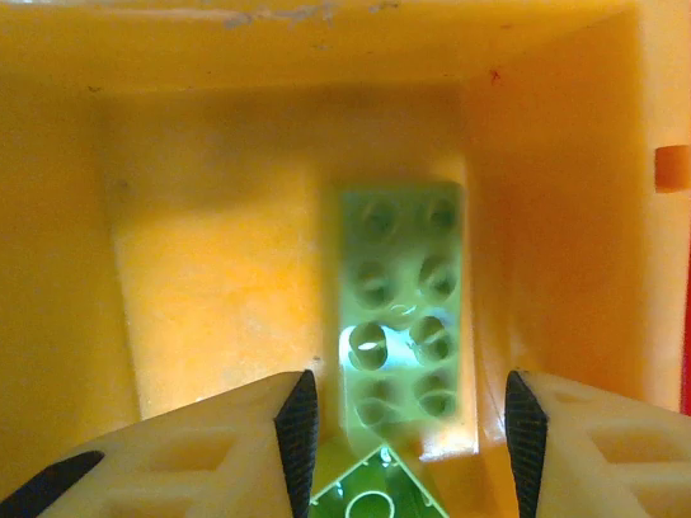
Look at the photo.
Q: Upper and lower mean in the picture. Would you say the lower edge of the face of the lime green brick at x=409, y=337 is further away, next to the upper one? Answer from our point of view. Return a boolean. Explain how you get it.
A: Normal (right, down, forward): x=0.09, y=0.23, z=-0.97
Result: true
